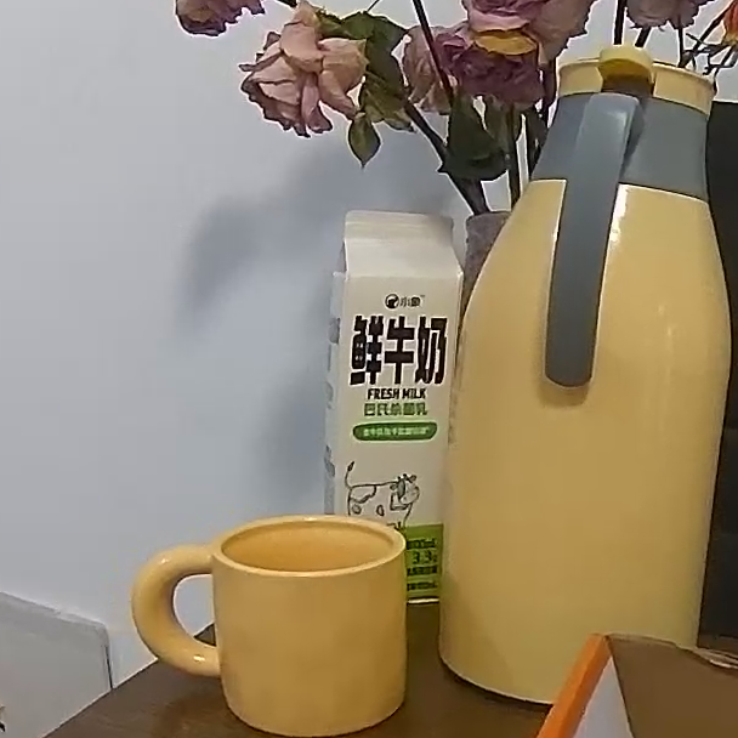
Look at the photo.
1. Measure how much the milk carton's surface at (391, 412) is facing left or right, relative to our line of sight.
5 degrees right
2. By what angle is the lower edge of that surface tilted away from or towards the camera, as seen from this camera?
7 degrees away from the camera
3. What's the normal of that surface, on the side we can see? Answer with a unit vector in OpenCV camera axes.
[0.06, 0.08, -1.00]
